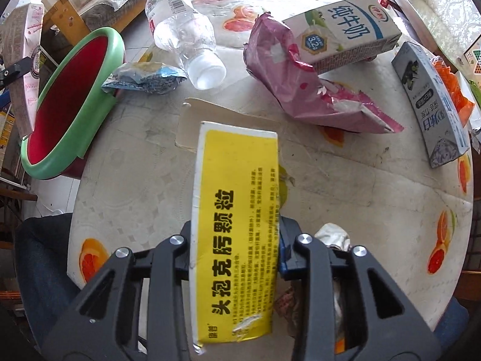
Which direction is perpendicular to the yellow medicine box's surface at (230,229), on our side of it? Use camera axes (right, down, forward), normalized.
x=0.25, y=-0.13, z=-0.96

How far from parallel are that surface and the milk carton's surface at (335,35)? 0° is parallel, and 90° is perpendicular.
42 deg

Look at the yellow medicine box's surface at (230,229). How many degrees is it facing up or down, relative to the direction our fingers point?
up by 30 deg

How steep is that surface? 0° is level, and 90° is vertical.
18 deg

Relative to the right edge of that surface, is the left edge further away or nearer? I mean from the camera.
nearer

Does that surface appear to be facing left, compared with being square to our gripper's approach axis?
nope

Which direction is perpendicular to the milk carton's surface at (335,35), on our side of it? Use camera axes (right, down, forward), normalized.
x=-0.40, y=0.19, z=-0.90

